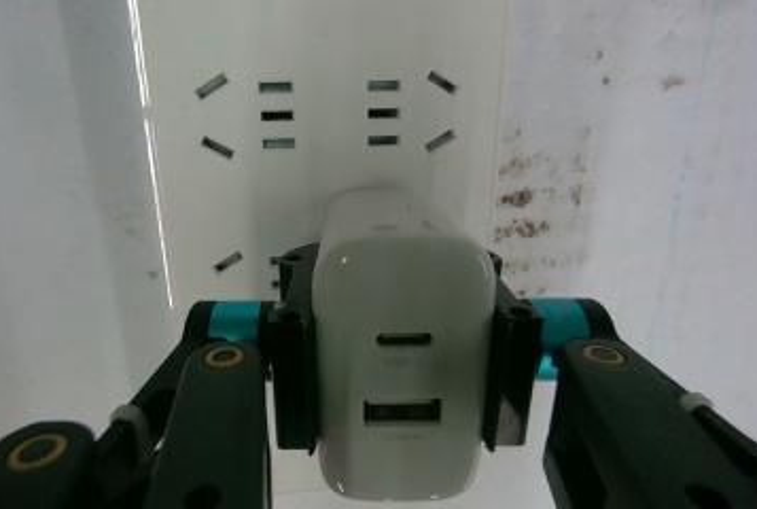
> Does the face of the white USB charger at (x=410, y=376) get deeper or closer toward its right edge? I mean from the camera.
deeper
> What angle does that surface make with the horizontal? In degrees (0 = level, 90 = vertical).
5 degrees
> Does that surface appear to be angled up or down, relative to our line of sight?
down
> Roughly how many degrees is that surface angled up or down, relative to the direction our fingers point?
up by 3 degrees
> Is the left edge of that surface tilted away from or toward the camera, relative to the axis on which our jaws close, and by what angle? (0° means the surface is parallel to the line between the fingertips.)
toward by 2 degrees
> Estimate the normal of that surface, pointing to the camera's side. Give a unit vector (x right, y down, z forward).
(0.13, 0.27, -0.95)
